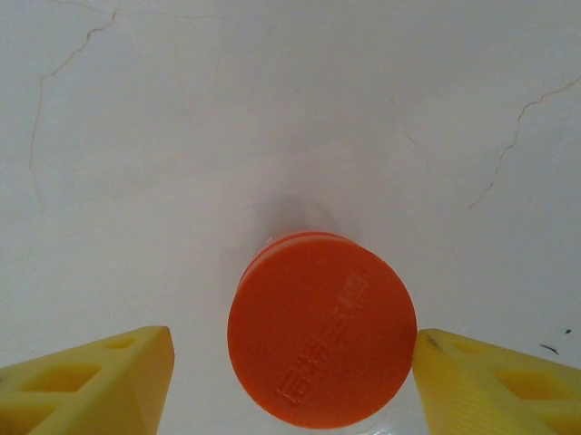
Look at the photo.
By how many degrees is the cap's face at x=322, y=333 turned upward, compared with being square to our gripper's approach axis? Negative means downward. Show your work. Normal (right, down, forward): [0.03, 0.02, -1.00]
Fingers: [0.01, -0.45, 0.89]
Result: 26
